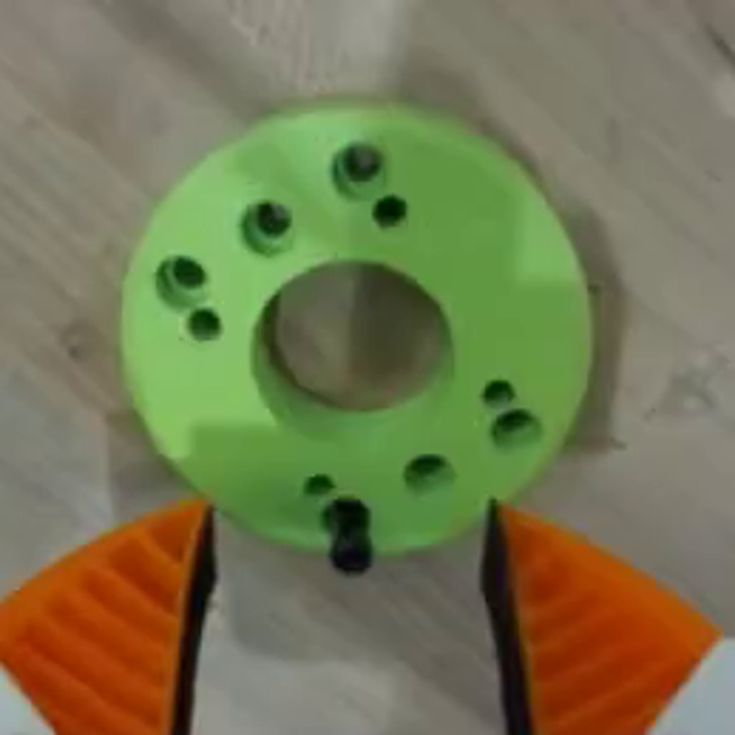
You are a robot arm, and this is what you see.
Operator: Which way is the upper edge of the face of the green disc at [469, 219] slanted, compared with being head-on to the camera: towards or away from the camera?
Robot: towards
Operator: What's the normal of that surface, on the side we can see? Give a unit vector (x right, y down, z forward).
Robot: [-0.04, 0.39, -0.92]
